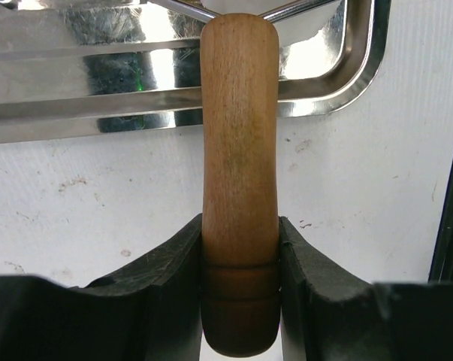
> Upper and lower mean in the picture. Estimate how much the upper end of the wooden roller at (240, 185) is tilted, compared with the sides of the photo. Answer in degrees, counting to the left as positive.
1
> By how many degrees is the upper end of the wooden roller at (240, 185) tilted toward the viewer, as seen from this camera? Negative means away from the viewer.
-1
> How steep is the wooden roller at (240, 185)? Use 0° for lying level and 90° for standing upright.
28 deg
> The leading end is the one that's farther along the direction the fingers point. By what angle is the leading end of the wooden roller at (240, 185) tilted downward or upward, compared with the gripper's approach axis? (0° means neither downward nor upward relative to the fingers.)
39 deg upward
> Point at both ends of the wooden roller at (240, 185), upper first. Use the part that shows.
(236, 13) and (244, 356)
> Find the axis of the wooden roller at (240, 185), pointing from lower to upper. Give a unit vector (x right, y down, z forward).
(-0.02, -1.00, 0.02)
